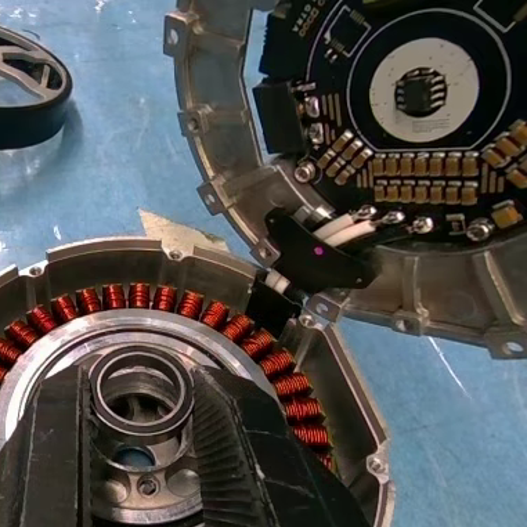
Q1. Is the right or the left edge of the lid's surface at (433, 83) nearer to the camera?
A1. right

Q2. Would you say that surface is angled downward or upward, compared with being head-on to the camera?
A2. down

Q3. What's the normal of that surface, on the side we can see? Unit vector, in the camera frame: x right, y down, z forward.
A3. [-0.47, 0.37, -0.80]

